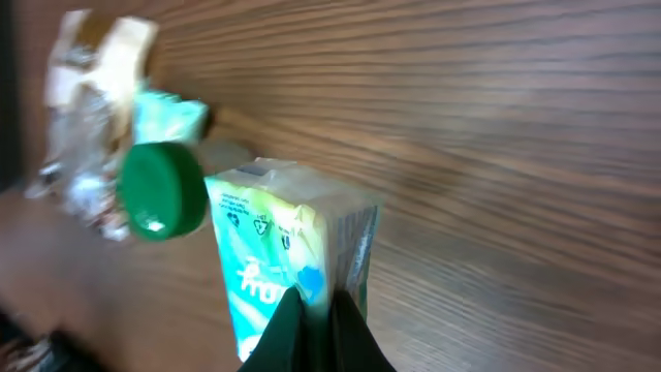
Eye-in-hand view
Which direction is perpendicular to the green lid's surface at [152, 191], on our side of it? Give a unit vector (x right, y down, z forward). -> x=-0.46, y=0.10, z=-0.88
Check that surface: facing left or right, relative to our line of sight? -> left
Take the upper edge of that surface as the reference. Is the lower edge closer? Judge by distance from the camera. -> no
